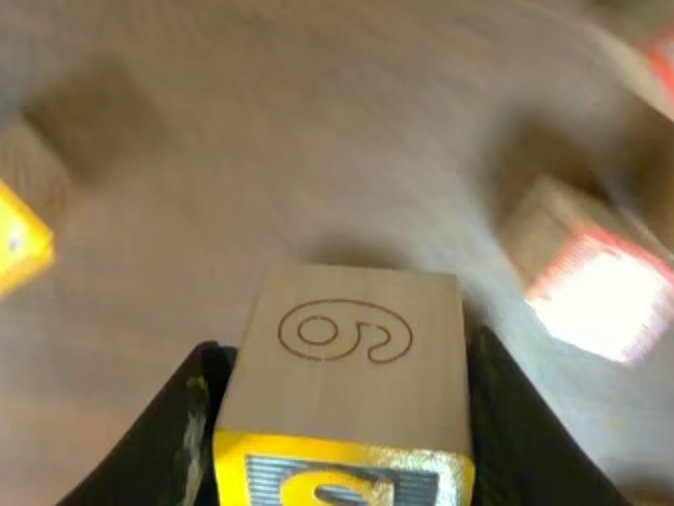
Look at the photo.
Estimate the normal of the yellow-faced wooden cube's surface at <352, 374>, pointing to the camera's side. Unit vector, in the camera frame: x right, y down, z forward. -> [0.01, -0.76, -0.65]
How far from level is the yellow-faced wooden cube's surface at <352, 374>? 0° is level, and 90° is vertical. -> 84 deg
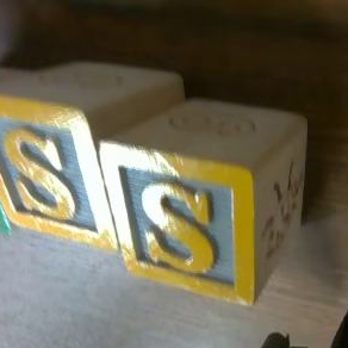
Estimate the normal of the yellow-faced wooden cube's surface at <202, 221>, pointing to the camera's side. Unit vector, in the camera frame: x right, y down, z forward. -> [-0.53, 0.42, -0.73]
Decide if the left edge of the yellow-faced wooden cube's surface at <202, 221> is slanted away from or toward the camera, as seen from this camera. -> Away
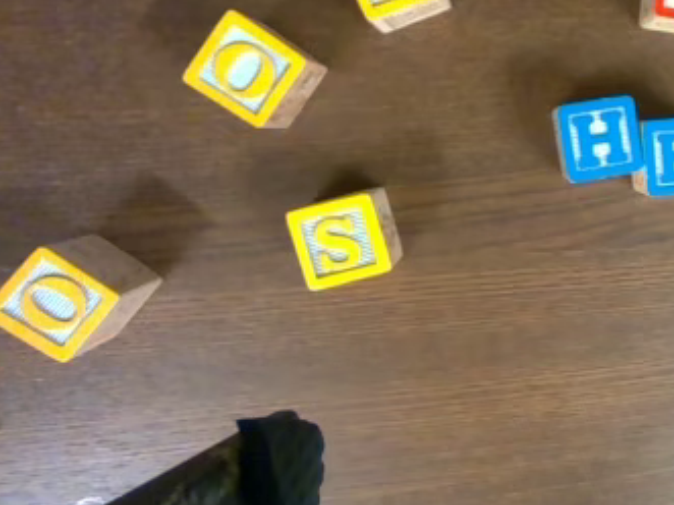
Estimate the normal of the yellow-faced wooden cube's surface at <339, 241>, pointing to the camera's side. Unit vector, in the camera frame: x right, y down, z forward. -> [-0.21, 0.17, -0.96]
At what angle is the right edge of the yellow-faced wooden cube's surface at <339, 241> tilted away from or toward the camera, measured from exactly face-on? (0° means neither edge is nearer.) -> Toward by 12 deg
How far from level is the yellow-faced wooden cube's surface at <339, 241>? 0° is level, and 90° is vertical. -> 1 deg
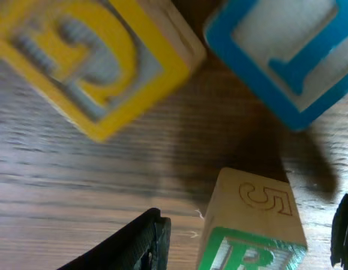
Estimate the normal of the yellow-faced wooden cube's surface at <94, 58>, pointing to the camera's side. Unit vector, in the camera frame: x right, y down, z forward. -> [-0.26, 0.44, -0.86]
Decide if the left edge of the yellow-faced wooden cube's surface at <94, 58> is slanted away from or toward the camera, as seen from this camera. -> Away
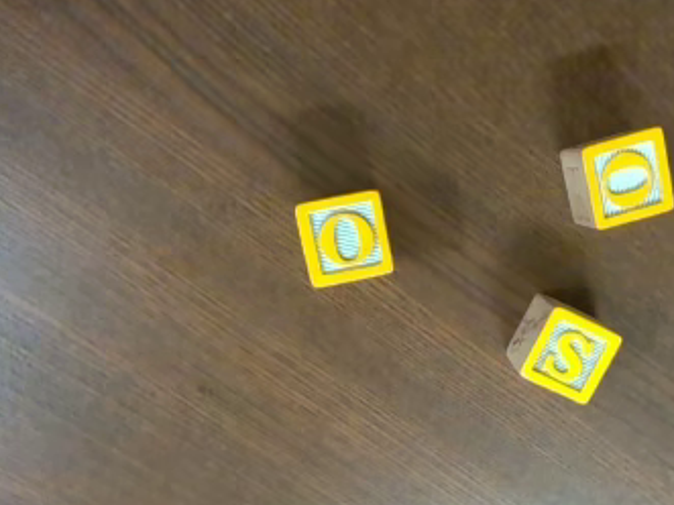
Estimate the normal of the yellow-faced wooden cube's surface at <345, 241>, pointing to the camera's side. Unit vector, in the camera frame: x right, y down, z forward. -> [-0.06, 0.11, -0.99]
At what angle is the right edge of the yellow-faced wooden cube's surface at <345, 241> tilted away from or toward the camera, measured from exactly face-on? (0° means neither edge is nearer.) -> Toward by 3 deg
